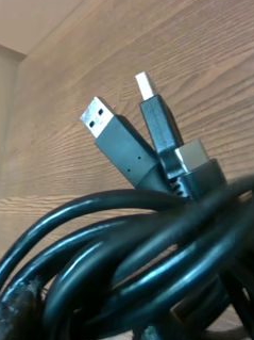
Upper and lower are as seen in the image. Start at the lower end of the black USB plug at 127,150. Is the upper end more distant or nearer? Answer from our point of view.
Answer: More distant
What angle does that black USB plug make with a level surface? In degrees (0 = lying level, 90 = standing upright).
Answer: 30°
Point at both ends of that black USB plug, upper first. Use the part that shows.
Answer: 86,105 and 167,195
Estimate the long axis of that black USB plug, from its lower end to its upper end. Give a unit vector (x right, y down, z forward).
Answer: (-0.64, -0.73, 0.24)
